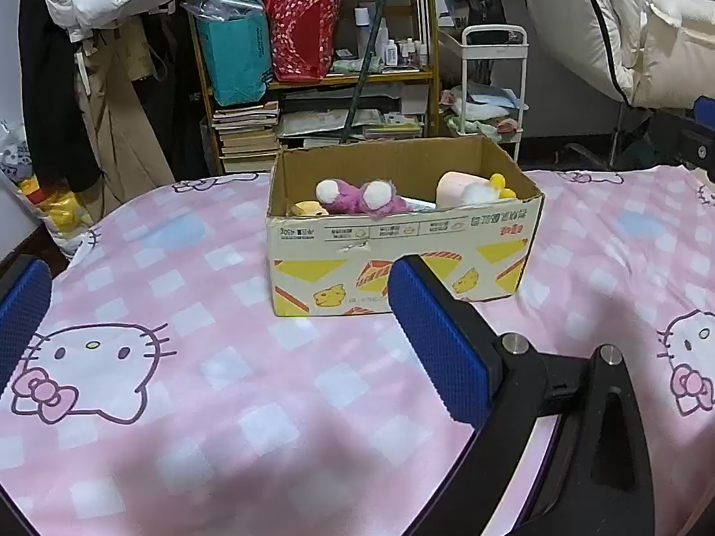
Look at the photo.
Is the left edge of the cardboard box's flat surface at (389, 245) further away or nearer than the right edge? nearer
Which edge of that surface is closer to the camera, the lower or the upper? upper
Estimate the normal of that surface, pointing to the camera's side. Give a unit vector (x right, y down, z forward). x=0.12, y=0.65, z=-0.75
